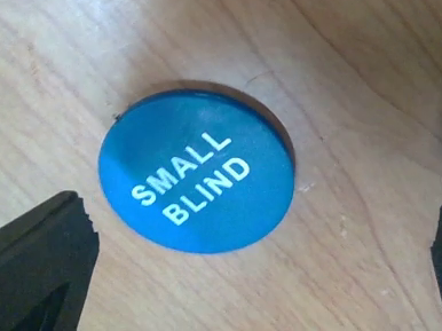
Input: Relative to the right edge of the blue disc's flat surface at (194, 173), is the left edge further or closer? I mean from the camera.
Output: further
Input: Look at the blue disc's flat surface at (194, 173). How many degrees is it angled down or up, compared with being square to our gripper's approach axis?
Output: 5 degrees up
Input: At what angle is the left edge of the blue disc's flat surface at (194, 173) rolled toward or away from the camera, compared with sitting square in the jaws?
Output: 2 degrees away
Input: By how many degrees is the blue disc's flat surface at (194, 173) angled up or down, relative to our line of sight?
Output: 36 degrees down
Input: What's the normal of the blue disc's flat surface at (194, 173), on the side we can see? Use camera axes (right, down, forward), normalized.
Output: (-0.12, 0.57, -0.81)
